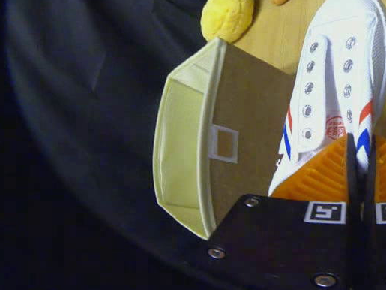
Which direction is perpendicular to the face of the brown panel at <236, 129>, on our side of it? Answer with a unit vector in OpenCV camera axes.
(0.36, -0.05, -0.93)

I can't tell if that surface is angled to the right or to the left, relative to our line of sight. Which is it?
right

